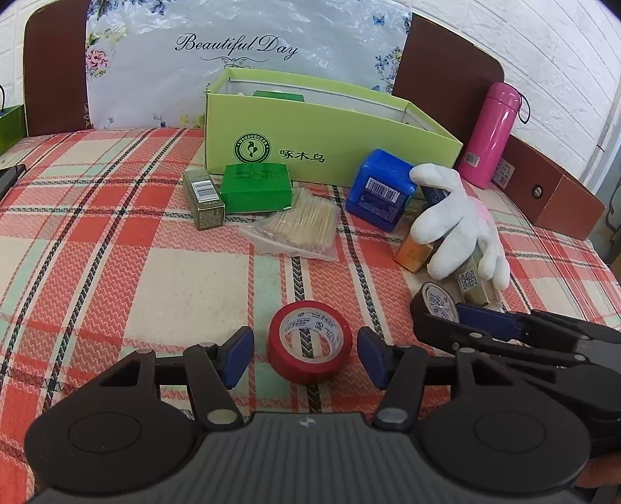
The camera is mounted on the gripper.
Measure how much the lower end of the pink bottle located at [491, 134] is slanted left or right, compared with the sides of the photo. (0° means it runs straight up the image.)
Left by 21°.
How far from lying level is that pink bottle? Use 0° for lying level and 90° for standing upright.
77°.
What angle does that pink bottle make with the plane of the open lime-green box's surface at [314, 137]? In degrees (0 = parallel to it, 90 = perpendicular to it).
14°.
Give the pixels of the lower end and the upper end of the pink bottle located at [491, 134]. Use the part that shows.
[470, 183] and [508, 84]
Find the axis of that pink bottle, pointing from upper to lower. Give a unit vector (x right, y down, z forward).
[-0.27, 0.83, 0.49]
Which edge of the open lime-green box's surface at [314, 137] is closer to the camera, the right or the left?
The left edge.
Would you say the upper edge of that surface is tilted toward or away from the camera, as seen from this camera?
Toward the camera.
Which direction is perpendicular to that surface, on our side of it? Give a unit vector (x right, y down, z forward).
[0.12, 0.73, -0.67]
